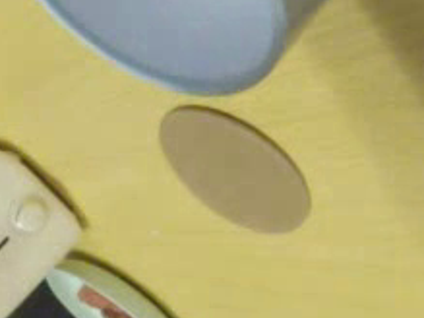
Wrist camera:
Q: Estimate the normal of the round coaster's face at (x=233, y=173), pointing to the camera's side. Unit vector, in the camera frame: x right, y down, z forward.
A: (-0.53, 0.67, -0.52)
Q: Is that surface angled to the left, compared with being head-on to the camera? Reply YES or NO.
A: YES
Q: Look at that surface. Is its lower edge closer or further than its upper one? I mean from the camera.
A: Further
